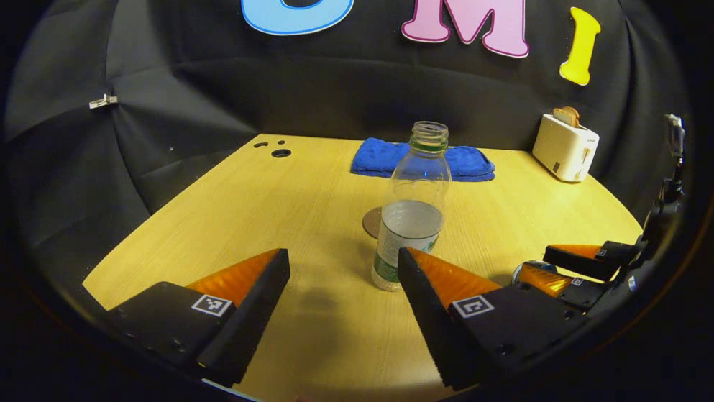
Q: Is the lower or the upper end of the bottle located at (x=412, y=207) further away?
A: The lower end
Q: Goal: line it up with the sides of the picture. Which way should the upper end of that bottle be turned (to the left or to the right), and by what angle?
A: Turn it to the left by 21°
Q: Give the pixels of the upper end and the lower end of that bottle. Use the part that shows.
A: (x=439, y=123) and (x=375, y=287)
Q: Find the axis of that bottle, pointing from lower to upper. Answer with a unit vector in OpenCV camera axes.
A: x=0.17, y=-0.82, z=-0.54
